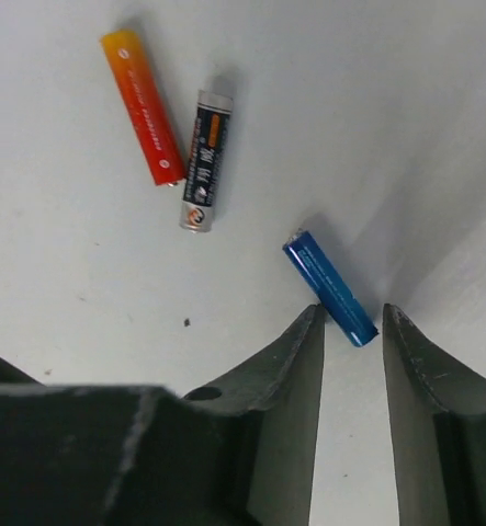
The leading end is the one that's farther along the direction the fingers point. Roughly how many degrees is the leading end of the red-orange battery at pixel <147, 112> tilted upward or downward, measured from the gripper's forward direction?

up by 57 degrees

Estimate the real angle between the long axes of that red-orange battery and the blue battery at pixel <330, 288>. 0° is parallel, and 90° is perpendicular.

20 degrees

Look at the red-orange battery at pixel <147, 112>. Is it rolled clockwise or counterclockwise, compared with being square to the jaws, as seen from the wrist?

CCW

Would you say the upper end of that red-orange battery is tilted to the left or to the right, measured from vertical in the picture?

left

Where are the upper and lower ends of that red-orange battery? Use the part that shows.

<118, 30> and <171, 183>

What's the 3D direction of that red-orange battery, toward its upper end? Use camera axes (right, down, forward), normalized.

[-0.29, -0.93, -0.22]

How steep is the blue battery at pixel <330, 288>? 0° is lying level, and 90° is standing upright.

2 degrees

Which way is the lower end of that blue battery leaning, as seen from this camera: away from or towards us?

away

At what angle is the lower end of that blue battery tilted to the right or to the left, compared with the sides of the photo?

right by 35 degrees

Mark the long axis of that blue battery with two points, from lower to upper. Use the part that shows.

<368, 342> and <292, 234>

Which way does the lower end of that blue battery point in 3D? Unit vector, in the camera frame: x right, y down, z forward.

[0.58, 0.81, 0.10]

